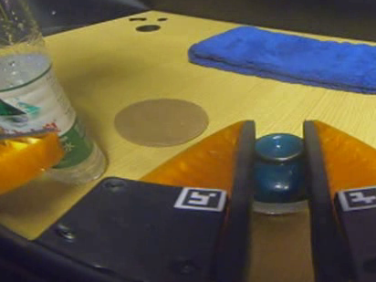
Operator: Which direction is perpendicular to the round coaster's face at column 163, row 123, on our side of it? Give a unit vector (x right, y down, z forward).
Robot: [-0.14, -0.71, -0.69]
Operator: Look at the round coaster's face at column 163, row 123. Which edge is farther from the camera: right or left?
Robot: the left edge
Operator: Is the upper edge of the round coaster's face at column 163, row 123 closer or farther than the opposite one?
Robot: farther
